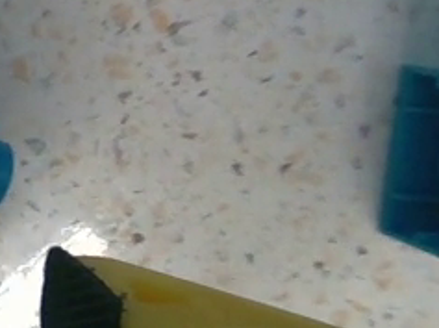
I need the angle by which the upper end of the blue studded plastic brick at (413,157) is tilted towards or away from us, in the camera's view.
towards by 6 degrees
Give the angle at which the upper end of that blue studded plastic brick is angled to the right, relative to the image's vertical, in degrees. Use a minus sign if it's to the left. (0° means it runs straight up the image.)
5
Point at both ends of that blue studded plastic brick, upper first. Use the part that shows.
(420,67) and (406,247)
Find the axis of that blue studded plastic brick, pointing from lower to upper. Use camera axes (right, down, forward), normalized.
(0.11, -0.98, -0.15)
